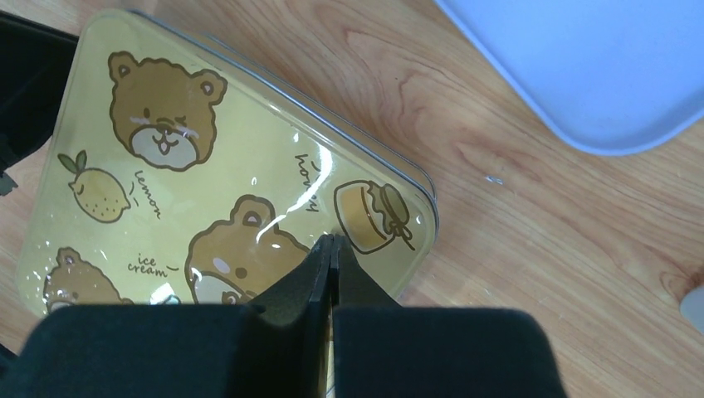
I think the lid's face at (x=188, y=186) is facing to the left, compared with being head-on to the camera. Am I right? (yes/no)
yes
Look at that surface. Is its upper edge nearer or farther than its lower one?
nearer
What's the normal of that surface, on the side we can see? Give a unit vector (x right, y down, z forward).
[-0.20, 0.23, -0.95]
